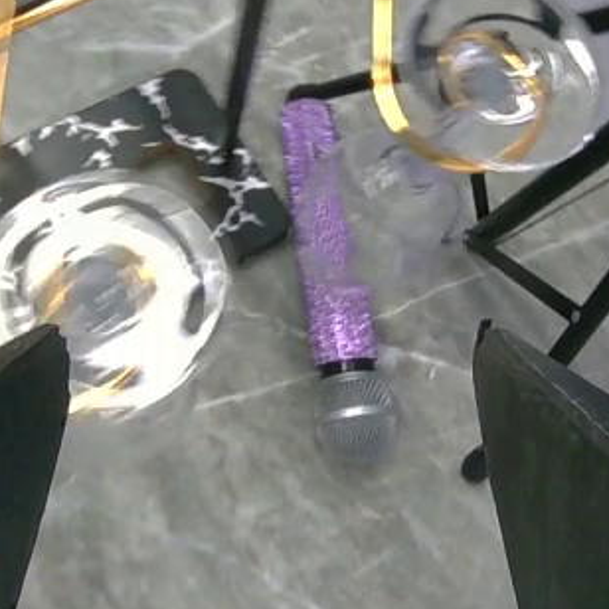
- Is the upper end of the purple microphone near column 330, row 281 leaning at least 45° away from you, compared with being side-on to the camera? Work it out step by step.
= Ends: upper column 295, row 100; lower column 366, row 466
Axis, lower to upper (right, down, forward): (-0.17, -0.94, 0.31)
Result: No
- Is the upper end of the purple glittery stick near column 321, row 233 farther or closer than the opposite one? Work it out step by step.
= Ends: upper column 295, row 101; lower column 346, row 363
Axis, lower to upper (right, down, forward): (-0.17, -0.95, 0.28)
Result: Farther
